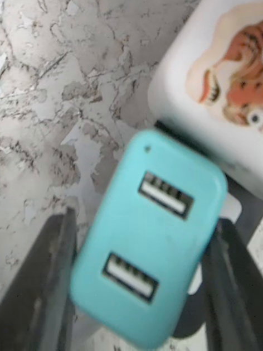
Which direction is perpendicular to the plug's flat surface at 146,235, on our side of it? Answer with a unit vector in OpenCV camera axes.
(-0.03, 0.13, -0.99)

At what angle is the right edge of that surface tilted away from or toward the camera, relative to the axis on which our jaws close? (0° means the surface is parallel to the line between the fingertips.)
1 deg toward the camera

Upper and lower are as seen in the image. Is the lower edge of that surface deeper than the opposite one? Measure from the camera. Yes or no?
yes

